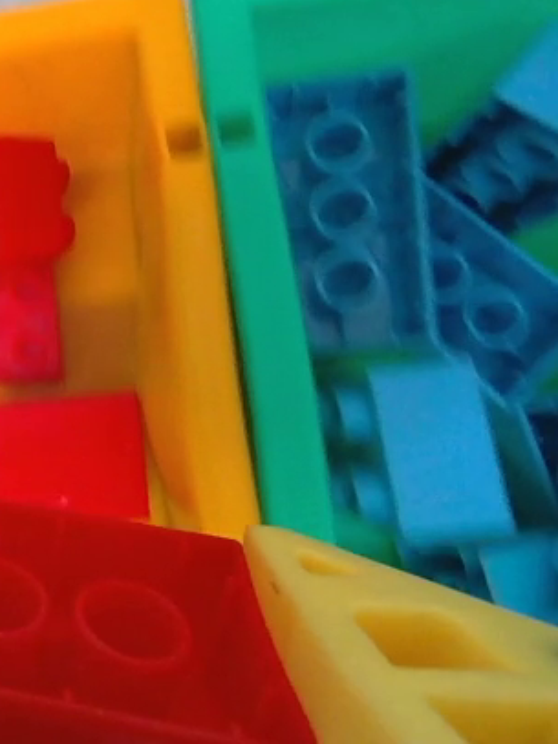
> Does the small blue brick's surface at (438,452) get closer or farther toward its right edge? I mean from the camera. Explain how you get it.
Normal (right, down, forward): (0.24, -0.14, -0.96)
Result: farther
